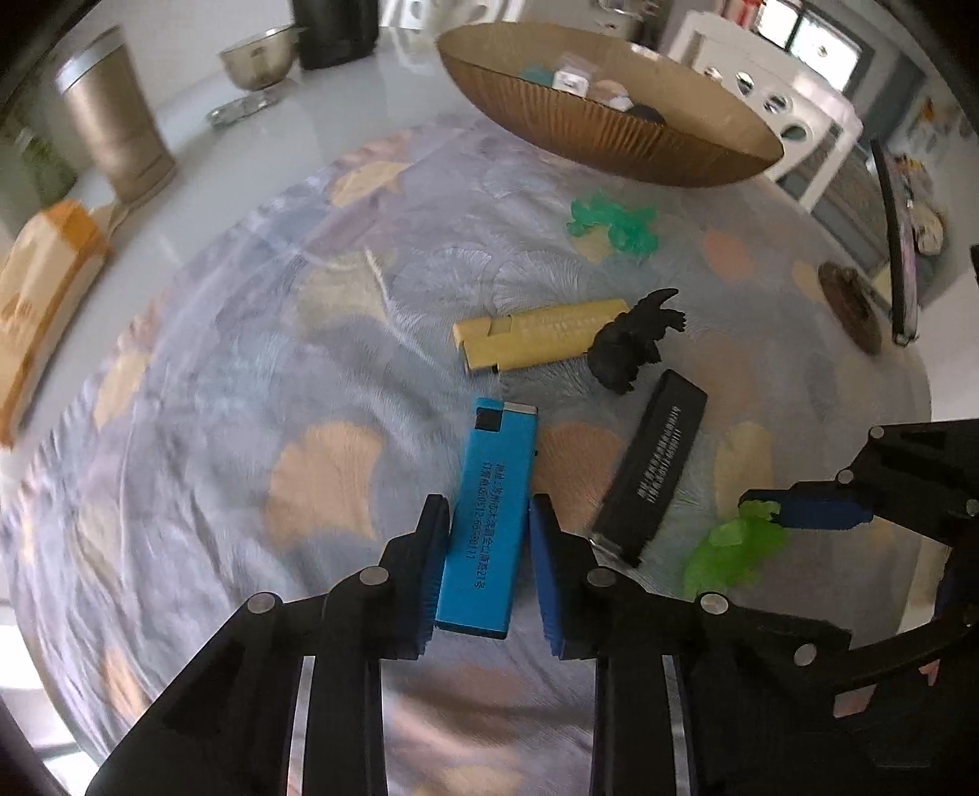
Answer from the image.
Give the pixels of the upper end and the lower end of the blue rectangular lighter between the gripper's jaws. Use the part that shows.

(505, 400) and (473, 634)

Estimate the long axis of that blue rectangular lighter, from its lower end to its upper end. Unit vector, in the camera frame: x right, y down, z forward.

[0.13, -0.87, 0.47]

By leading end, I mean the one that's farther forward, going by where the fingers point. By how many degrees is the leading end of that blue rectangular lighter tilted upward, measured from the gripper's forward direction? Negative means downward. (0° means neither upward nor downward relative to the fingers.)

48

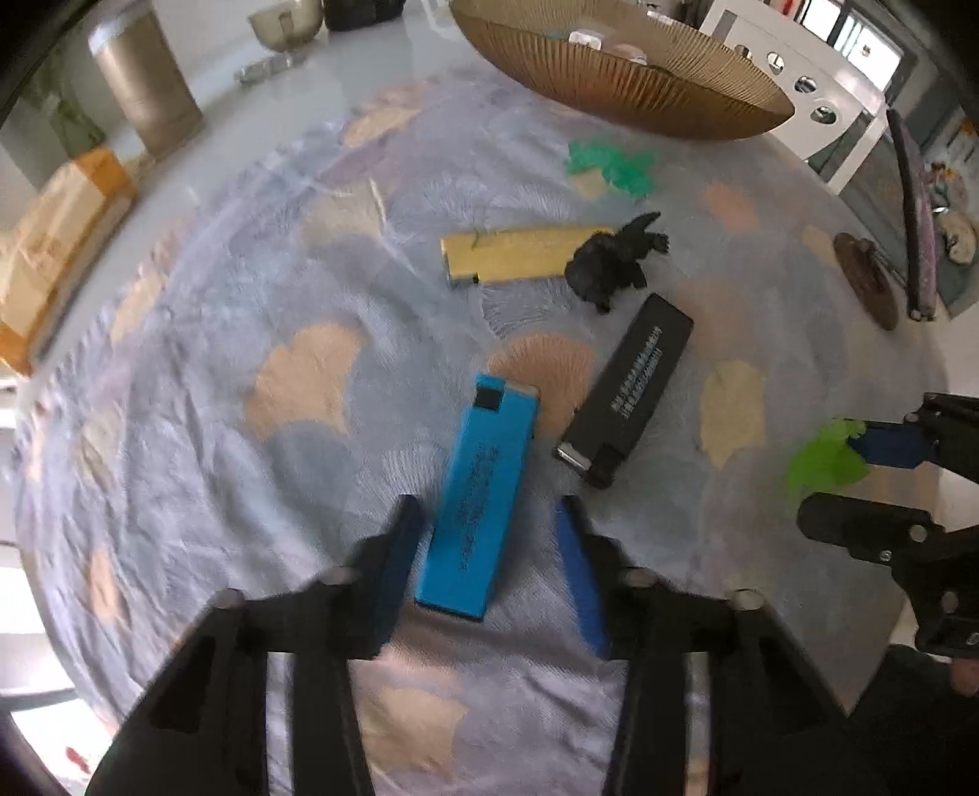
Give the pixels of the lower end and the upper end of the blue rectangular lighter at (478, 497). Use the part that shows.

(448, 613) and (506, 379)

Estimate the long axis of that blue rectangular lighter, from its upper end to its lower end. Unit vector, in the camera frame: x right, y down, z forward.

[-0.23, 0.92, -0.31]

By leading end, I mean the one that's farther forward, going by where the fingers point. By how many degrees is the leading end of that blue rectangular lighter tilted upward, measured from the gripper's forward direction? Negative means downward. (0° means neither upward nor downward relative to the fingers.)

58

